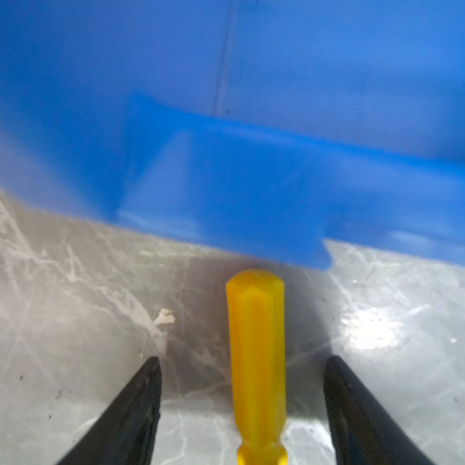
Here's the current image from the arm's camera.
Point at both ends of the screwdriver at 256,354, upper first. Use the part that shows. 253,269 and 259,464
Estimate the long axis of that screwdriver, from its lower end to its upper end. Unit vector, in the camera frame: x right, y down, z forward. [-0.05, -0.97, -0.22]
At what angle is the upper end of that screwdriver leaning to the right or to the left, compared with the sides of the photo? 2 degrees left.
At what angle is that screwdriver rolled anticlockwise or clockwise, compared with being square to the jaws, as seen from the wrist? 2 degrees anticlockwise.
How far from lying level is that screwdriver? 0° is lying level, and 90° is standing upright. 2 degrees.
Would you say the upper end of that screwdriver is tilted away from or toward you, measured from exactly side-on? Toward.
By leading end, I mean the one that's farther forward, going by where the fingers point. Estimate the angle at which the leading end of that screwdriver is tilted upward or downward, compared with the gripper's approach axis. 73 degrees up.
